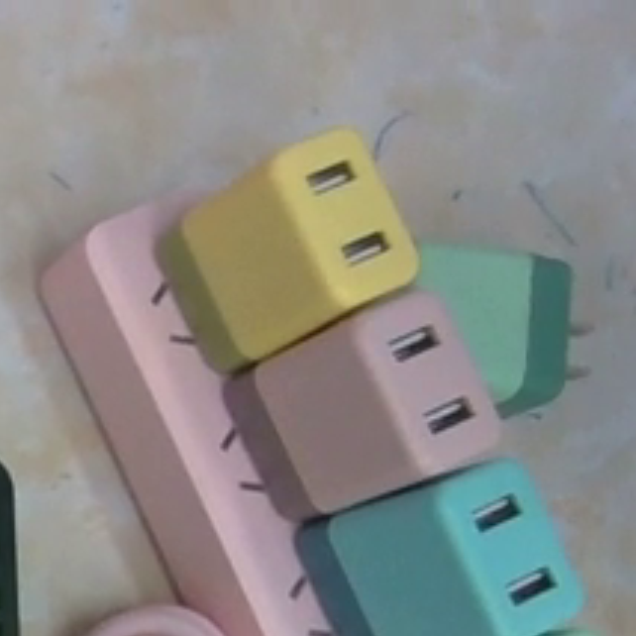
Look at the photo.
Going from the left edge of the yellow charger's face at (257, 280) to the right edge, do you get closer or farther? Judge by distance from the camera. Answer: Closer.
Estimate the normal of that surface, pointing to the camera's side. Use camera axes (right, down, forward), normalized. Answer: [-0.64, 0.29, -0.71]
